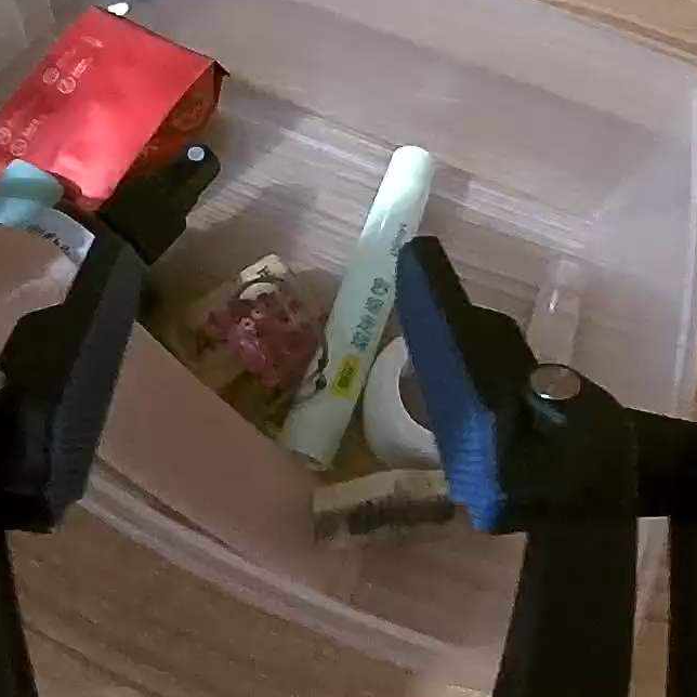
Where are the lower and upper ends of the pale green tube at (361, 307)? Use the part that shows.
(305, 465) and (411, 145)
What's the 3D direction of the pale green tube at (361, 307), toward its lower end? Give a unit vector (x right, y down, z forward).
(-0.28, 0.85, -0.44)
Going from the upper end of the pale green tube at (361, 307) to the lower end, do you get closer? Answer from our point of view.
yep
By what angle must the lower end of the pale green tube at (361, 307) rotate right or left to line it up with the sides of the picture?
turn it 18° right
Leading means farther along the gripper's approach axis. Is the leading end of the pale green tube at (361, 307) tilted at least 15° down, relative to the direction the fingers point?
nope
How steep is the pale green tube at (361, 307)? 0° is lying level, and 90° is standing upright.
3°
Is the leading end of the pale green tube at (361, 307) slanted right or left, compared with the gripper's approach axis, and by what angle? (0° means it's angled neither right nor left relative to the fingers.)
23° right
